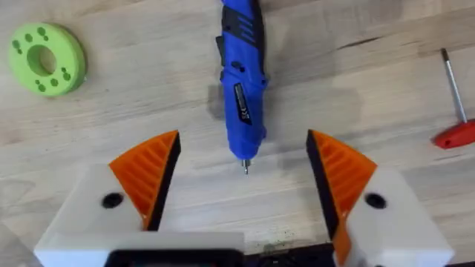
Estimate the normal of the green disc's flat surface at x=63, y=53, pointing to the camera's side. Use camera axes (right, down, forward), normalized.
x=-0.07, y=0.29, z=-0.96
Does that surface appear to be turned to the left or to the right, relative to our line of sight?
To the left
